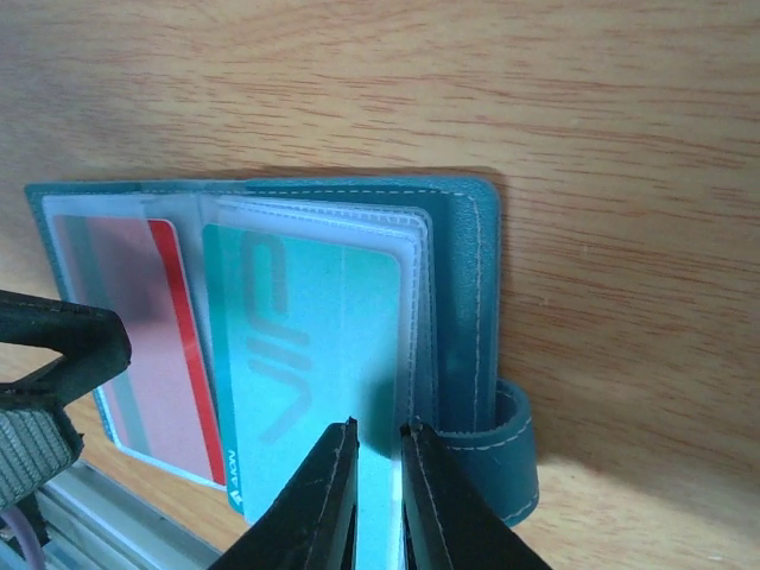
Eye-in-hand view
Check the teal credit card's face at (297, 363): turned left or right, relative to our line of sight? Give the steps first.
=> Normal (right, down, forward): [-0.52, 0.25, -0.82]
Result: left
